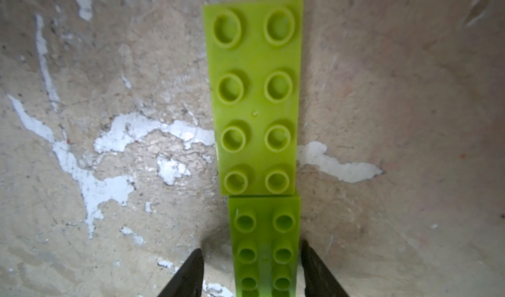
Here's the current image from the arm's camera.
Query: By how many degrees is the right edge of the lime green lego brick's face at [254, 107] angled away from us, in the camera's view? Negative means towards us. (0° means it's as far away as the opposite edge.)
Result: -1
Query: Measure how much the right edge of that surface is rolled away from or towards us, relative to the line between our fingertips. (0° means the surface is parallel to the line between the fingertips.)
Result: Towards by 2°.
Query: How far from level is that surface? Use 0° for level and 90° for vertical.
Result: 2°.
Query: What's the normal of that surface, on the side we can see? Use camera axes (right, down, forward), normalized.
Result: [-0.03, 0.26, -0.96]
